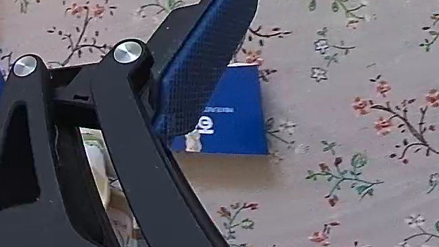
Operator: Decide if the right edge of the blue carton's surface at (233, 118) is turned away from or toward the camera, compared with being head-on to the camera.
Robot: toward the camera
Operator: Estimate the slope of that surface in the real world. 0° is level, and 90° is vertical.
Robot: 2°
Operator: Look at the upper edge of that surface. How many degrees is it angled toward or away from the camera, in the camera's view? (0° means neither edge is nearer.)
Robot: away from the camera by 1°
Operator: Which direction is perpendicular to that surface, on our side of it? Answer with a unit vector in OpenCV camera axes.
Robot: x=-0.22, y=-0.01, z=-0.98
